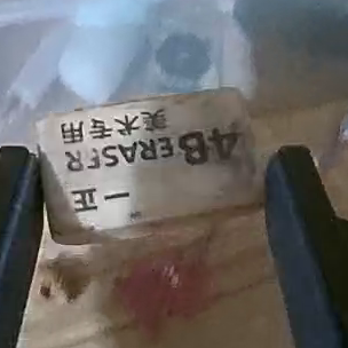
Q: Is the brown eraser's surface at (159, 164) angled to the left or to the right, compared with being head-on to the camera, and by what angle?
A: To the right by 3°.
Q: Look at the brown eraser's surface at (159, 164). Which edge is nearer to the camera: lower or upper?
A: The lower edge.
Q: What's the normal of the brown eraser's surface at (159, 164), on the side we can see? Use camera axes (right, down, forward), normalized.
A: (0.07, -0.40, -0.91)
